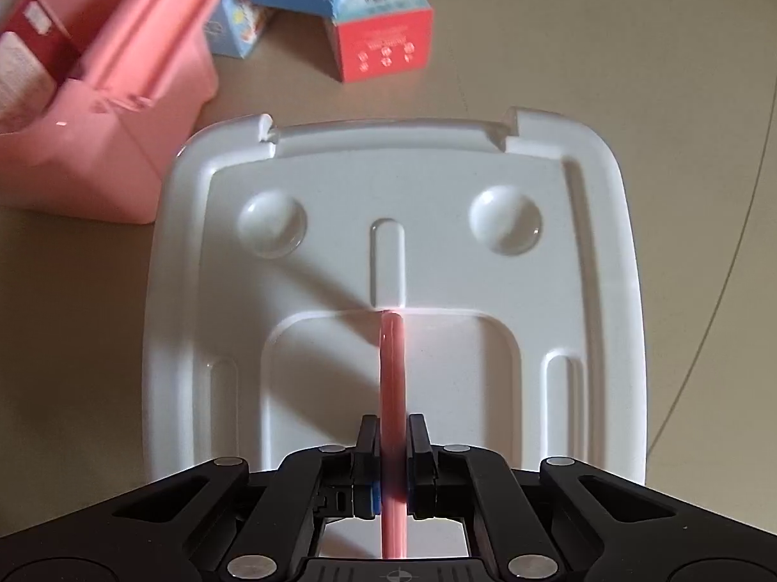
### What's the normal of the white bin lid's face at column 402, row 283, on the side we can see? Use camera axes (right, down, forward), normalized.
(-0.03, -0.17, -0.99)

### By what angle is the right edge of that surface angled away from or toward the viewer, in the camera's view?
0°

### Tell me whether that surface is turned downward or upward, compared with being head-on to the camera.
Upward

